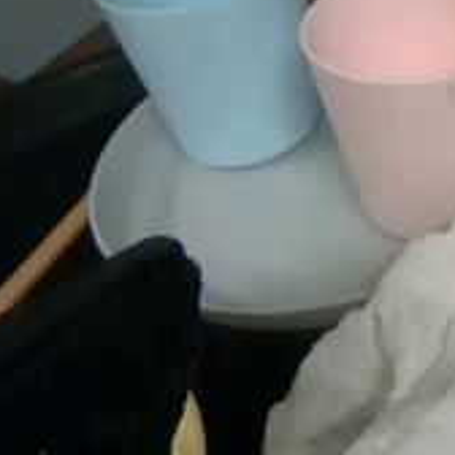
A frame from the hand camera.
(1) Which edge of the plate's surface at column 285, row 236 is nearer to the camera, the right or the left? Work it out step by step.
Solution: Normal (right, down, forward): x=-0.26, y=-0.72, z=-0.65
Result: the right edge
